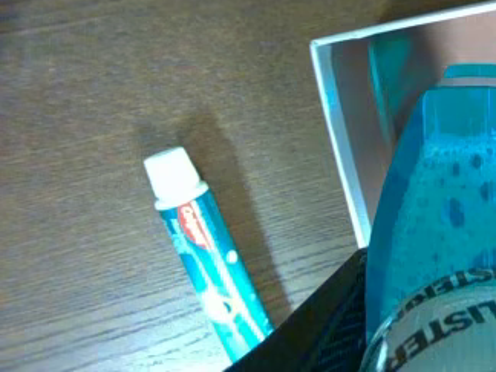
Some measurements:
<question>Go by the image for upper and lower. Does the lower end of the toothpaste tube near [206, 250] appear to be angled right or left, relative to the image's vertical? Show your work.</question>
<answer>Ends: lower [250, 351]; upper [164, 151]
Result: Right.</answer>
